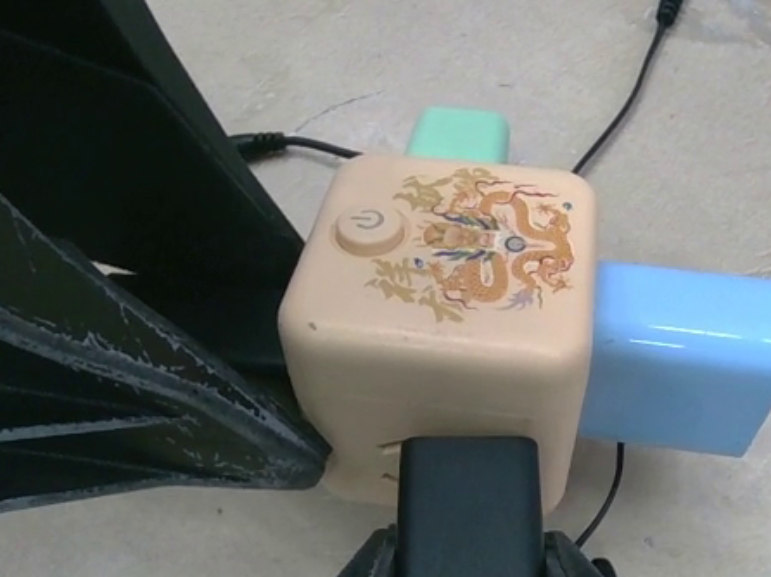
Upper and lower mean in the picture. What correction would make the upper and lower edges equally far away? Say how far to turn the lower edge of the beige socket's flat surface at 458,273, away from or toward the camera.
Turn it 45° away from the camera
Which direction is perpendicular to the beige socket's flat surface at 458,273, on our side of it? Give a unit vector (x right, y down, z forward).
x=-0.07, y=-0.69, z=-0.72
